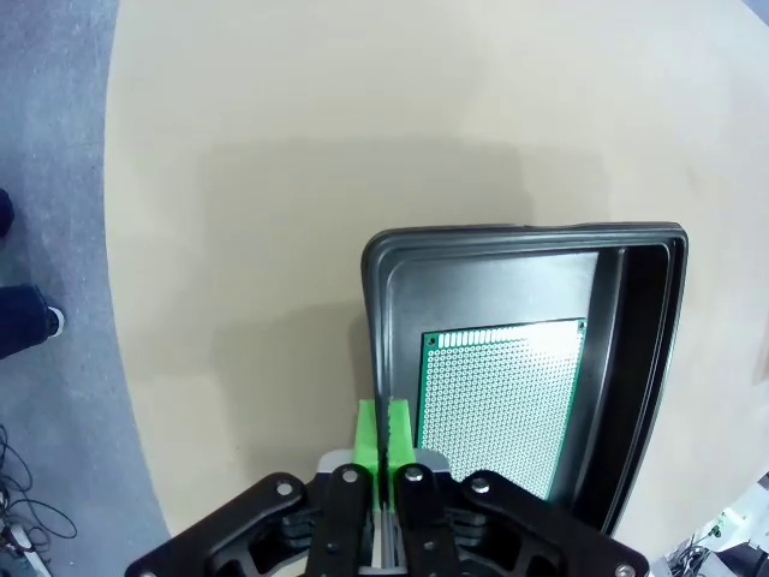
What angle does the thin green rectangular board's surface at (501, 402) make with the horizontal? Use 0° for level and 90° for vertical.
5°
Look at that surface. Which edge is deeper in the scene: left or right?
right
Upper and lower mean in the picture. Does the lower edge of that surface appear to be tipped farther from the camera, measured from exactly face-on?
yep
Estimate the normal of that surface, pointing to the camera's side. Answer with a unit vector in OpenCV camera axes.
(0.21, 0.25, -0.95)
